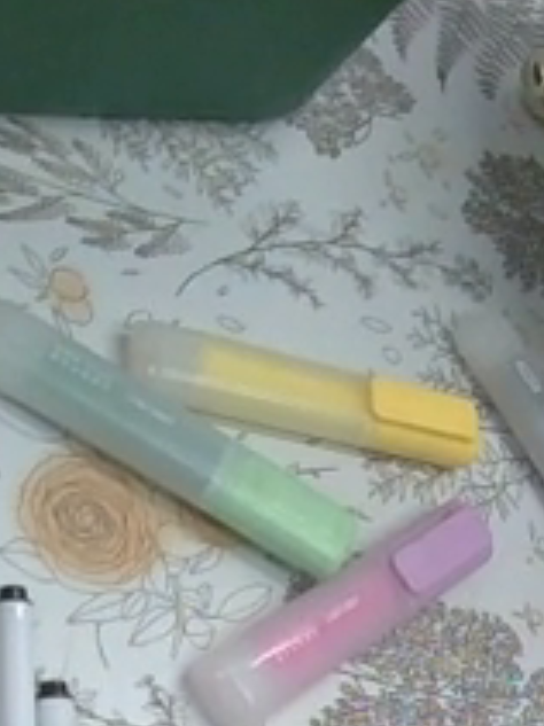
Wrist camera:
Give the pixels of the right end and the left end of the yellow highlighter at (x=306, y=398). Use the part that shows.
(x=480, y=442) and (x=123, y=353)

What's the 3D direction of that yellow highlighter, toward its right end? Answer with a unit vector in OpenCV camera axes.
[0.91, 0.21, 0.35]

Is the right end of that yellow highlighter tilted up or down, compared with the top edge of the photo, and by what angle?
down by 14 deg

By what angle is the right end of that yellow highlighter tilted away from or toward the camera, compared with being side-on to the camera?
away by 23 deg

